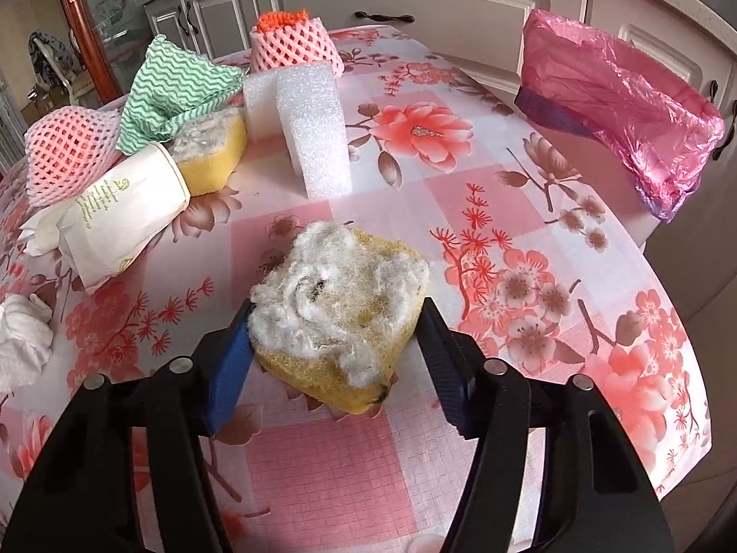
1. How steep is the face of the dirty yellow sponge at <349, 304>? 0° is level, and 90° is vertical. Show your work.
Normal (right, down, forward): [0.05, -0.47, -0.88]
Up: [-0.04, -0.51, -0.86]
Result: 6 degrees
